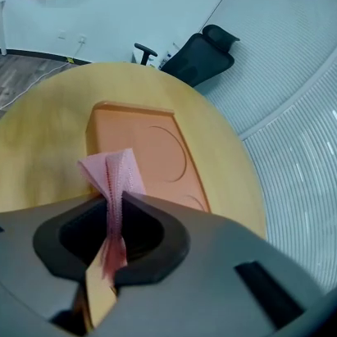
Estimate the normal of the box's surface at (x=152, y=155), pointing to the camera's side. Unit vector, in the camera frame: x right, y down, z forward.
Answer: x=0.64, y=-0.29, z=-0.71
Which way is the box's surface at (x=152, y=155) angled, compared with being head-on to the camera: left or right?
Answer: right
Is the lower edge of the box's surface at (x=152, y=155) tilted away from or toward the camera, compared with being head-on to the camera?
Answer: toward
